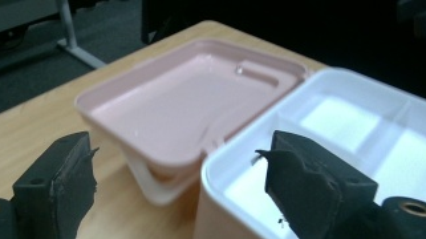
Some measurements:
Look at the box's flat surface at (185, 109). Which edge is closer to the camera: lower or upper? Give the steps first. Normal (right, down, forward): (0.04, -0.81, -0.59)
Result: lower
